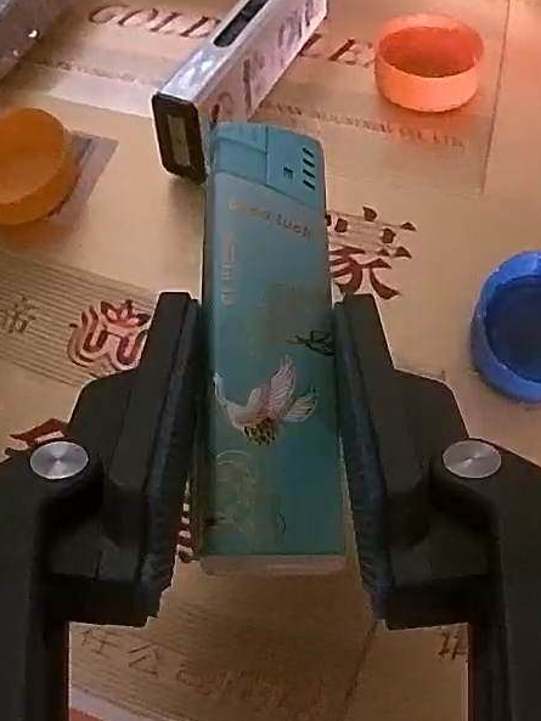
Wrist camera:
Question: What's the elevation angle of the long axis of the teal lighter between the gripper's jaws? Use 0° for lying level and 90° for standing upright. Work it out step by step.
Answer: Ends: upper (260, 121); lower (278, 573)
Axis, lower to upper (right, down, forward): (-0.03, -0.91, 0.41)
Up: (-0.08, -0.40, -0.91)
Result: 0 deg

